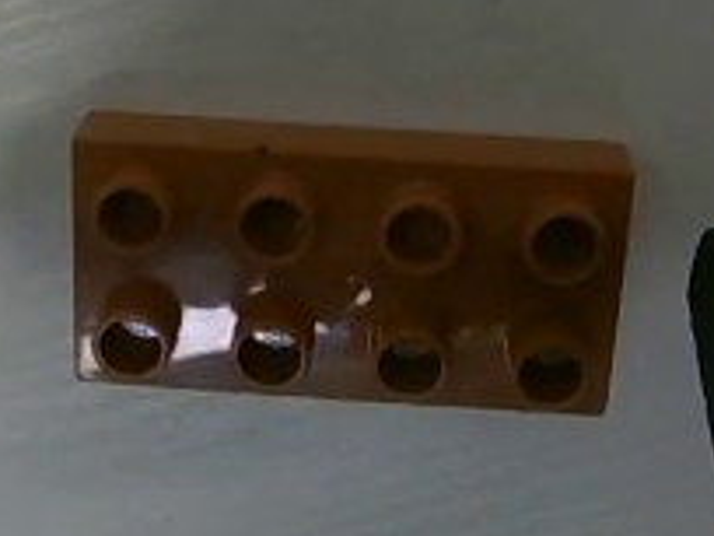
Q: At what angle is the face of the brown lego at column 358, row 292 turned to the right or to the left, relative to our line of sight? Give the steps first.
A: Normal (right, down, forward): (-0.04, 0.42, -0.91)
Result: Left by 2 degrees
